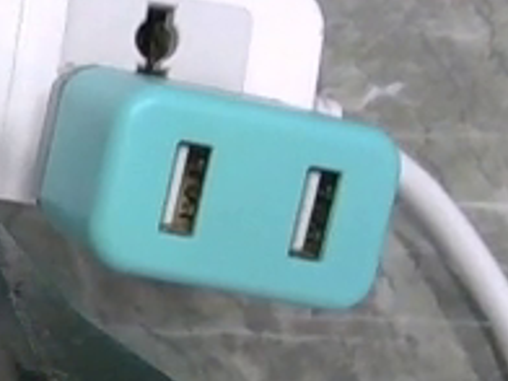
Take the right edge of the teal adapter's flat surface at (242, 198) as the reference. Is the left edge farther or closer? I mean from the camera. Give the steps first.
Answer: Normal (right, down, forward): x=0.28, y=0.10, z=-0.95
Result: closer
